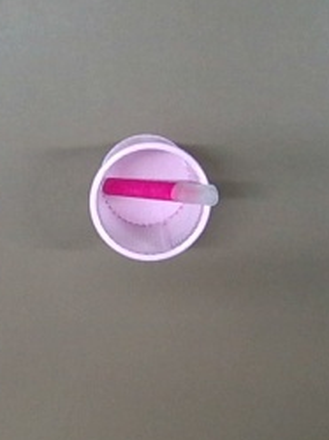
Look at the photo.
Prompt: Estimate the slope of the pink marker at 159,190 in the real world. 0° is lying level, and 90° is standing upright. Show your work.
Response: Ends: left 102,185; right 217,194
Axis, right to left (right, down, forward): x=-0.73, y=-0.09, z=0.68
Up: x=0.06, y=0.21, z=-0.98
Result: 47 deg

